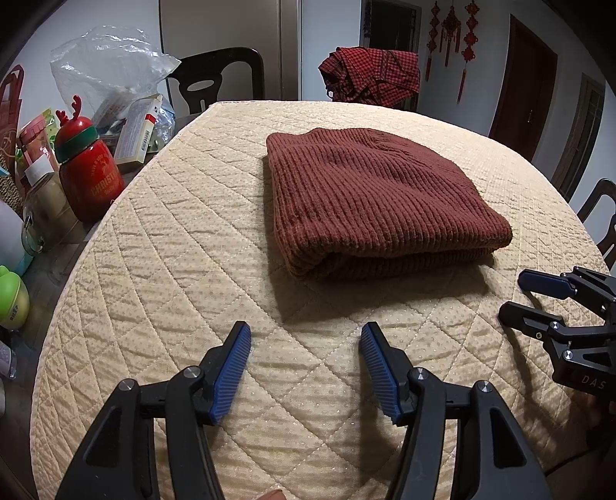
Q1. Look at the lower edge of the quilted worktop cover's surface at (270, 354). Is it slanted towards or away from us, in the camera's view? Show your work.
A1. Normal (right, down, forward): [0.02, -0.67, -0.74]
Result: Towards us

